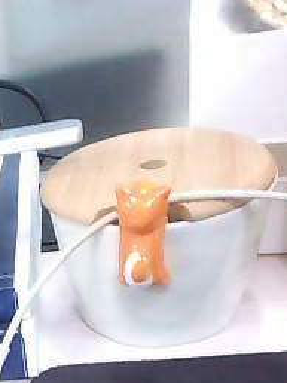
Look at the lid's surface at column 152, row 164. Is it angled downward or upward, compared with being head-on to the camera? Up
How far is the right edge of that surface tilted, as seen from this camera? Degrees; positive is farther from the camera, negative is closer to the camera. -3
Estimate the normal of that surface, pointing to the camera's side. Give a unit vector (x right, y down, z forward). (-0.02, -0.87, -0.48)
